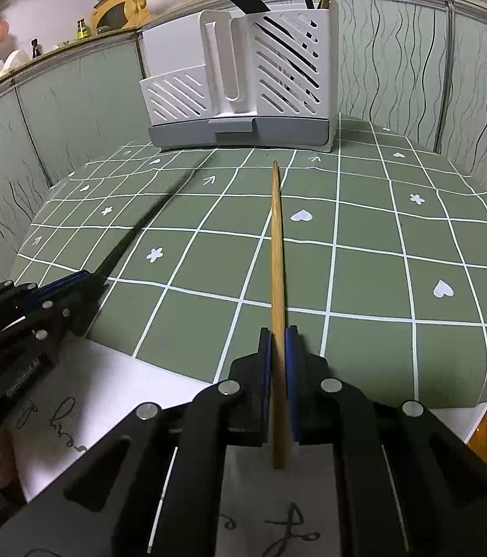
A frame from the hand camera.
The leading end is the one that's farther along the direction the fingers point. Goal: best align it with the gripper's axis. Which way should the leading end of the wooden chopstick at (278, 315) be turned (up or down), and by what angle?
turn it down by 36°
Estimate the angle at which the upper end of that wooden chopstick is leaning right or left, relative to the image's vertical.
left by 1°
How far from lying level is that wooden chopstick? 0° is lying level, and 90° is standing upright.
1°
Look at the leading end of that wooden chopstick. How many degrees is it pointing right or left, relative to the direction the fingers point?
left by 1°
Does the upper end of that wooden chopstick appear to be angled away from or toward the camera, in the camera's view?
away
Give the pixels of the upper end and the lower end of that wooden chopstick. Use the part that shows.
(275, 160) and (280, 468)
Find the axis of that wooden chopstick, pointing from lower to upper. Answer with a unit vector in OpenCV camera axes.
x=0.07, y=-0.78, z=0.62
